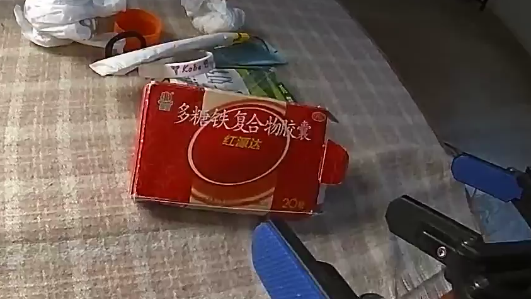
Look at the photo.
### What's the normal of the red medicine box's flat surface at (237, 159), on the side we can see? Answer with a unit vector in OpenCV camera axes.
(0.38, 0.13, -0.92)

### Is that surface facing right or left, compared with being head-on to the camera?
right

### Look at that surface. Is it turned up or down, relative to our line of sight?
down

